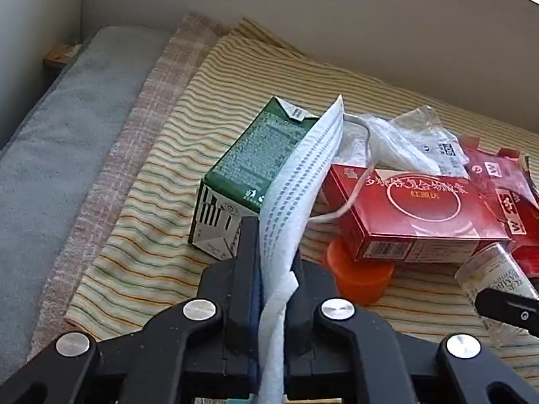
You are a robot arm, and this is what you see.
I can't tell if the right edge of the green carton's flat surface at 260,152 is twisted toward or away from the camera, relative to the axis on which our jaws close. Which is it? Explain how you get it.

Normal (right, down, forward): x=0.28, y=-0.62, z=-0.73
Line between the fingertips: x=1.00, y=0.00, z=0.02
Result: Away from the camera.

